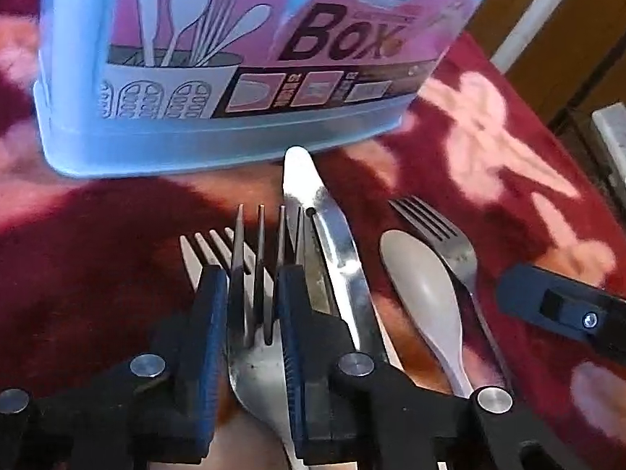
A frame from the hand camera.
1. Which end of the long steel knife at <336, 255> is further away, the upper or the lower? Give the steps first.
Ends: upper <288, 149>; lower <383, 361>
Axis, lower to upper (right, down, forward): x=-0.38, y=-0.86, z=0.34
Result: Upper
